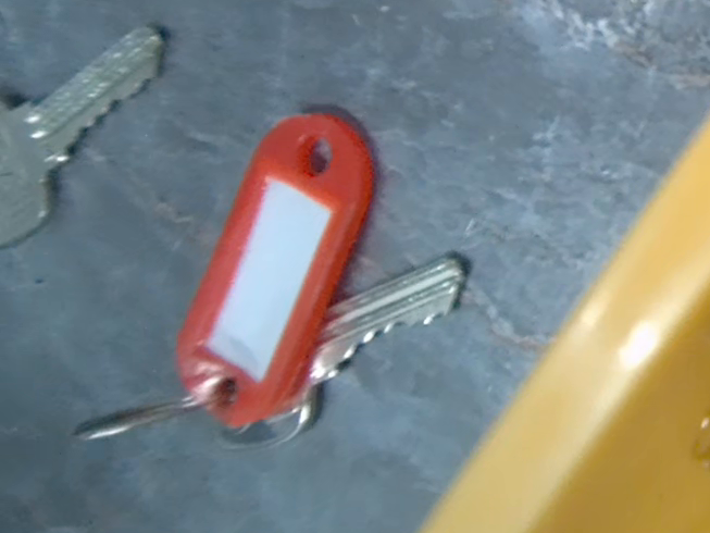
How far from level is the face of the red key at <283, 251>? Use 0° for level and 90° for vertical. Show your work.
Normal (right, down, forward): x=-0.75, y=0.11, z=-0.65
Up: x=-0.77, y=0.16, z=-0.62
Result: 4 degrees
